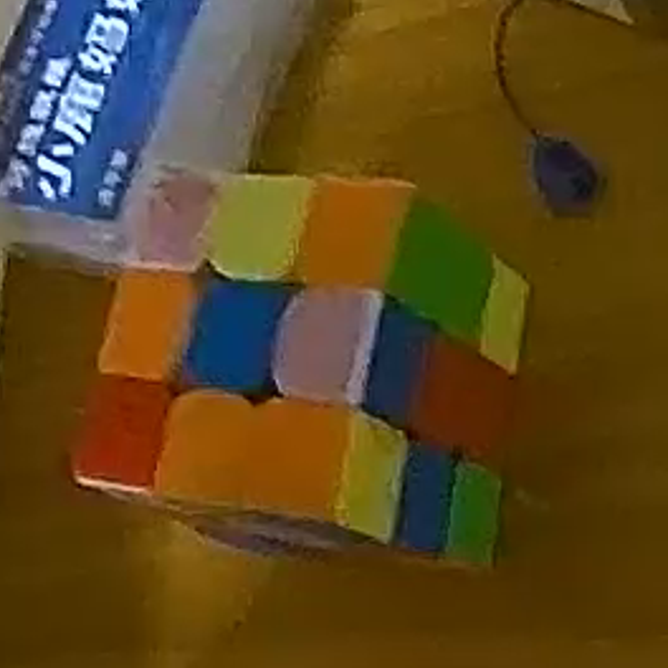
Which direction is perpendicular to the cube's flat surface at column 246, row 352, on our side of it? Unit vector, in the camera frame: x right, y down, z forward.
x=-0.50, y=-0.30, z=-0.82
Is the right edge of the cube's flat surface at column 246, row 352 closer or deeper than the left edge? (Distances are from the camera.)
Closer
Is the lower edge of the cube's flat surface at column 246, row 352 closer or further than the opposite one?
Closer
